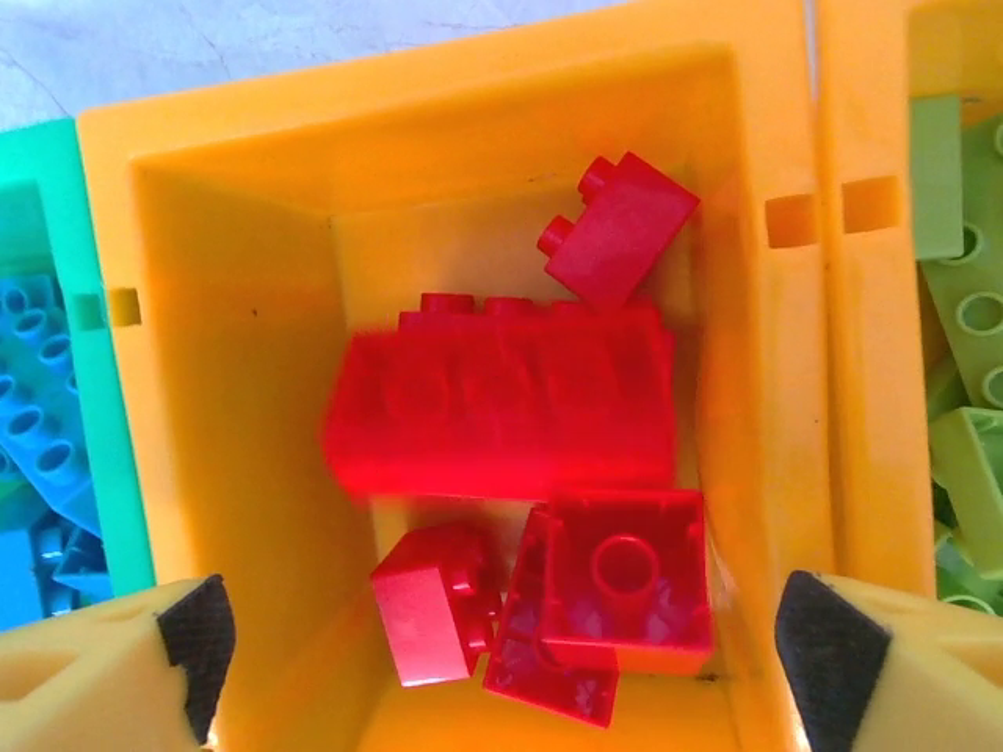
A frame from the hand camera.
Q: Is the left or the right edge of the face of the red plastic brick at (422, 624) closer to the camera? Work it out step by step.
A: Normal (right, down, forward): x=-0.18, y=0.15, z=-0.97
Result: The right edge
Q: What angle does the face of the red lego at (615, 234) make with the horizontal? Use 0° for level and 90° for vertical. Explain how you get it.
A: Normal (right, down, forward): x=-0.17, y=0.19, z=-0.97
Up: x=-0.21, y=0.11, z=-0.97
Result: 5°
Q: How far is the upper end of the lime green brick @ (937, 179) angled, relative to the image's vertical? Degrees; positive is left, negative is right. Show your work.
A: Ends: upper (934, 95); lower (940, 259)
Result: 2
